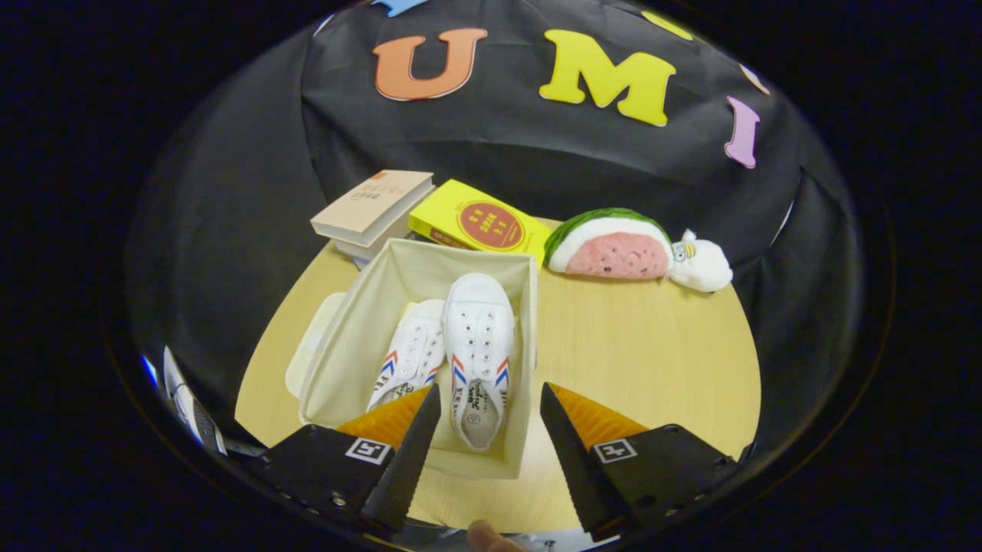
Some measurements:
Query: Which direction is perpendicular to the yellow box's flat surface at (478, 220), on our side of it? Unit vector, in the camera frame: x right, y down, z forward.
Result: x=0.34, y=-0.49, z=-0.80
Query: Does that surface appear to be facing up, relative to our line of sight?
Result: yes
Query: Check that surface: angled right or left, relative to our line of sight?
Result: right
